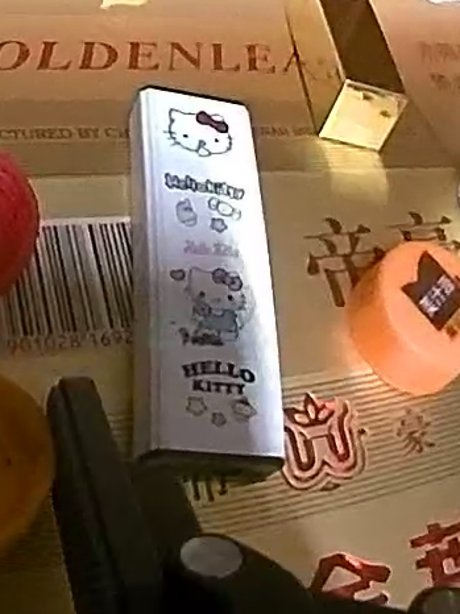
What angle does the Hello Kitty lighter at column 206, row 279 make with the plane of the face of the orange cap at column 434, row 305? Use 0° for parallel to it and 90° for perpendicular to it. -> 1°
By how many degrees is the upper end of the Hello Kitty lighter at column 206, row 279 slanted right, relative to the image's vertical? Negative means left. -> -6
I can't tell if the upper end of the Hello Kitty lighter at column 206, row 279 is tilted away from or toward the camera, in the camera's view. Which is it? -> Away
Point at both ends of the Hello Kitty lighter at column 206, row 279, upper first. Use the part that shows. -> column 181, row 81 and column 220, row 478
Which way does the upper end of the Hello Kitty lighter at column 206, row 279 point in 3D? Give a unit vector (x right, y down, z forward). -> (-0.10, -0.89, 0.45)
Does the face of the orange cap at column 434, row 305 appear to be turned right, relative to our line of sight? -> Yes
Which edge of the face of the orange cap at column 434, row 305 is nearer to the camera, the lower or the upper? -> Lower
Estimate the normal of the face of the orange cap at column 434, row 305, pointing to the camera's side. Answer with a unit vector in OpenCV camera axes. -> (0.38, -0.43, -0.82)
